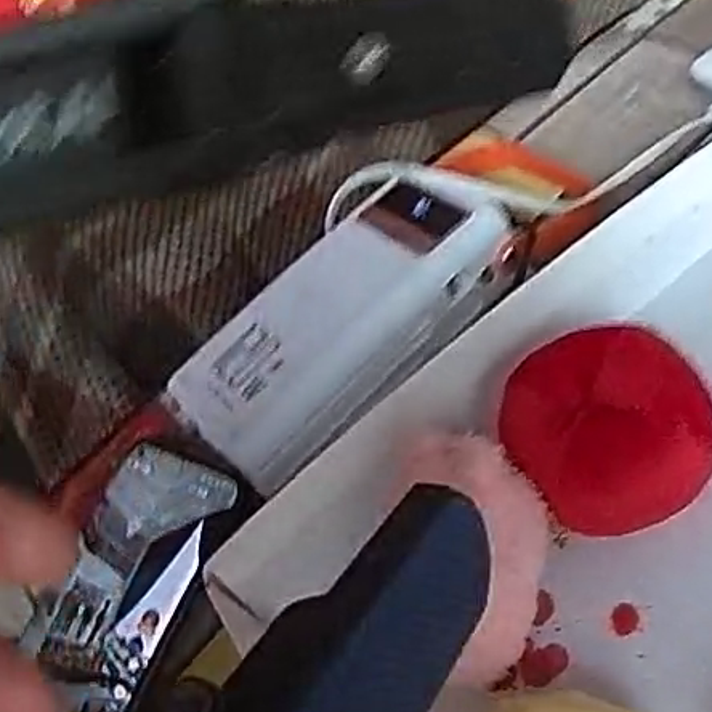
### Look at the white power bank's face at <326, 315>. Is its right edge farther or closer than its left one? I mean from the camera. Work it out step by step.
Normal (right, down, forward): (-0.40, -0.63, -0.67)
Result: Closer.

